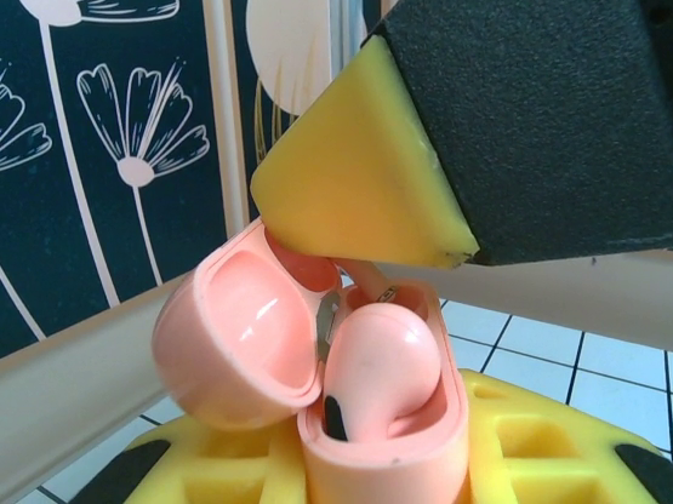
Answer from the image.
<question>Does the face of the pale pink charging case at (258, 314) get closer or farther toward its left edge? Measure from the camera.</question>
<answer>Closer</answer>
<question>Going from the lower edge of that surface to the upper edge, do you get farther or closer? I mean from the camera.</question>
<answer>Farther</answer>
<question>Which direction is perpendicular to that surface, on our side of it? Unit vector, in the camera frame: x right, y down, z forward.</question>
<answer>[0.72, -0.60, -0.35]</answer>
